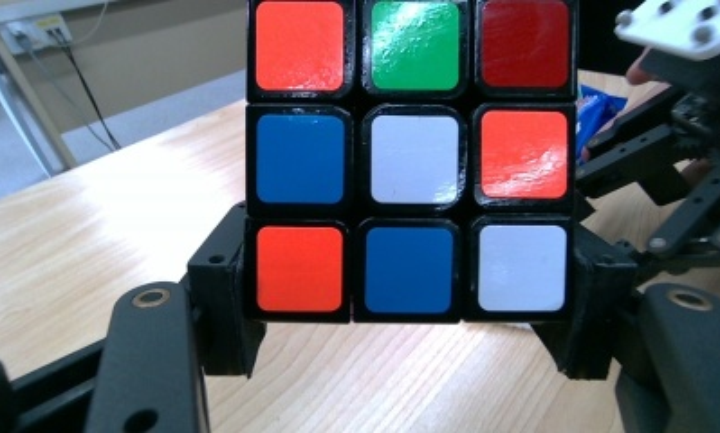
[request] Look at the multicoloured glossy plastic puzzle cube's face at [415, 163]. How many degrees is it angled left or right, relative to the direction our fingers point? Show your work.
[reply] Normal (right, down, forward): (0.00, 0.06, -1.00)
Fingers: (-0.03, -0.30, 0.95)
Result: 1 deg left
